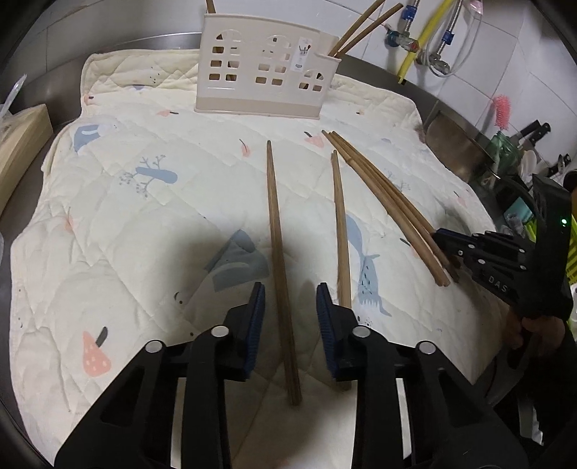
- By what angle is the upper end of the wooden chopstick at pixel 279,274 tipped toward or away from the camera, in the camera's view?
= 39° away
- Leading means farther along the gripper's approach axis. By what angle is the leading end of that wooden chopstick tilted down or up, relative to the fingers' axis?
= 38° up
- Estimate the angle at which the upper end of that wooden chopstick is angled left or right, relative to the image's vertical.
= 6° left
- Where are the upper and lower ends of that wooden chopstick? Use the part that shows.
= 268,140 and 295,405
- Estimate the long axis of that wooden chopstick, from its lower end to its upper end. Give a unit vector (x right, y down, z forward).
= x=-0.11, y=-0.80, z=0.59
